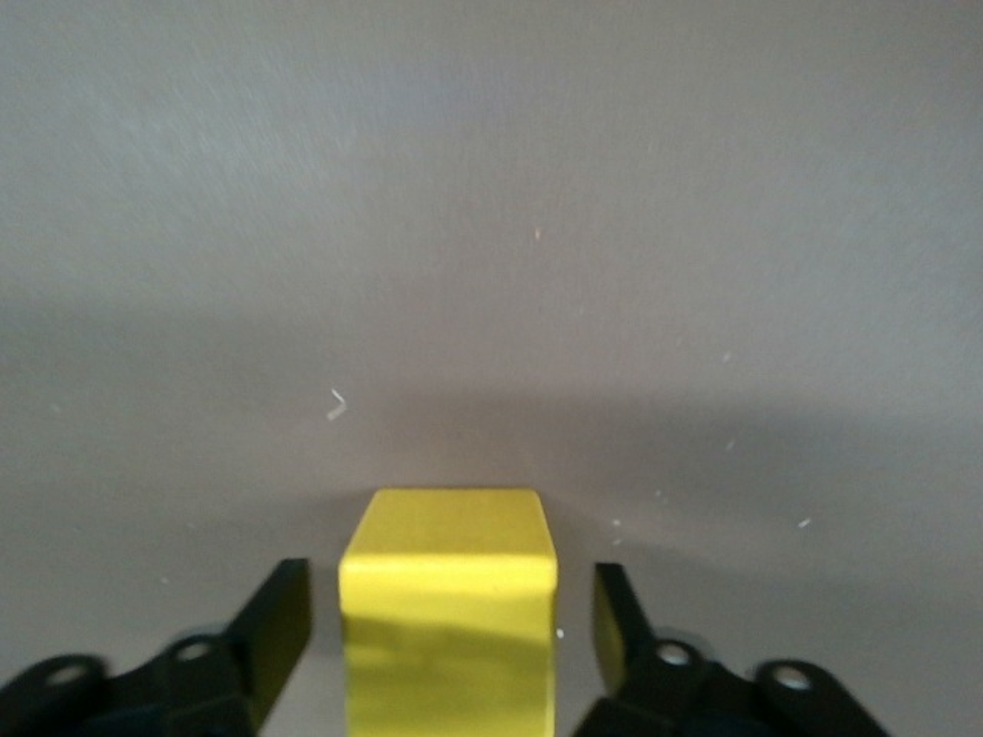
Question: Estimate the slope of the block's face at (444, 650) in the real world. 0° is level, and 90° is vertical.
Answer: 3°.

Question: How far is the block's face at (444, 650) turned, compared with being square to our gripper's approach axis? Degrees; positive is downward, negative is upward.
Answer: -2

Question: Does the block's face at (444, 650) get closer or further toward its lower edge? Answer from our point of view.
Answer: Further.

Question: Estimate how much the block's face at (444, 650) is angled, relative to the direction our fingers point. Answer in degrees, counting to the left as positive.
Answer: -1

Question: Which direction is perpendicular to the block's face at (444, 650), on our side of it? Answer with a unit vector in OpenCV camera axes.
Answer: [0.03, 0.08, -1.00]

